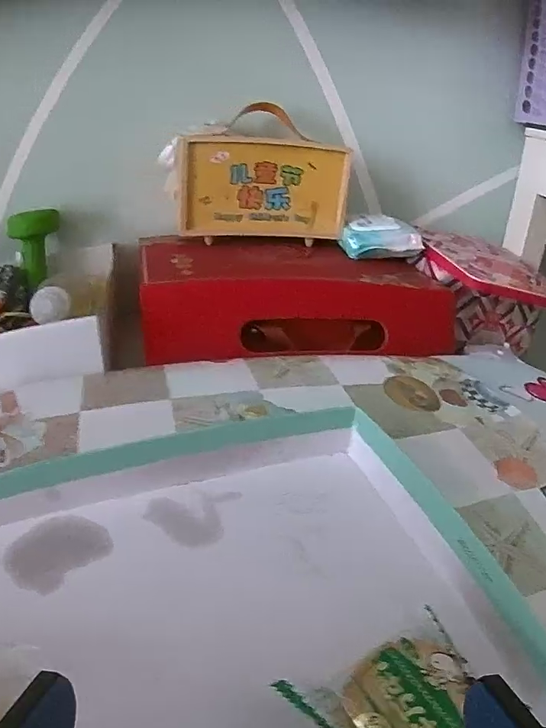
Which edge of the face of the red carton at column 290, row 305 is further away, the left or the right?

Right.

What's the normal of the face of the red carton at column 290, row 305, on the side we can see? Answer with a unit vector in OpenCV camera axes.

[0.28, 0.07, -0.96]

